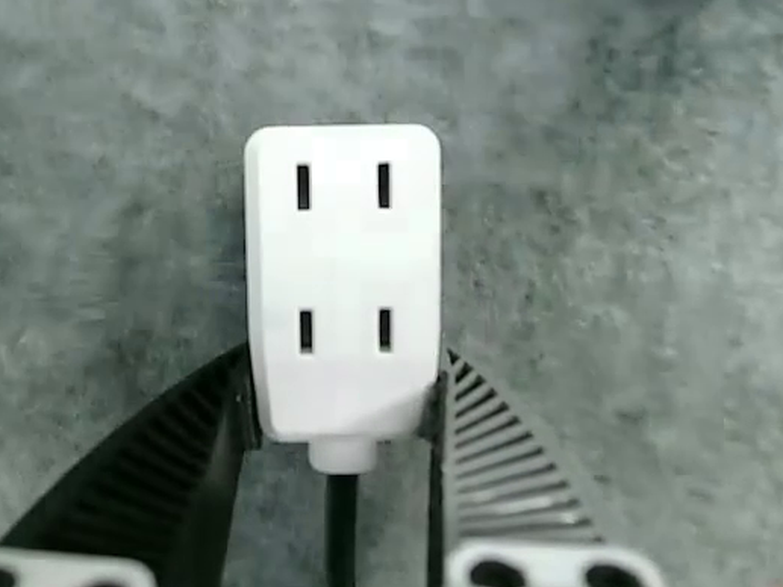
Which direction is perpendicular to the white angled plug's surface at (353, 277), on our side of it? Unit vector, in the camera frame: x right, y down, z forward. [0.03, 0.25, -0.97]
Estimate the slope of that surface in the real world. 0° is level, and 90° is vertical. 9 degrees
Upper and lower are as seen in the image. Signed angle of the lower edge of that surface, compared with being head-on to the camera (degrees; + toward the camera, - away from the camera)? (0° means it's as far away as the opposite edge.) -13
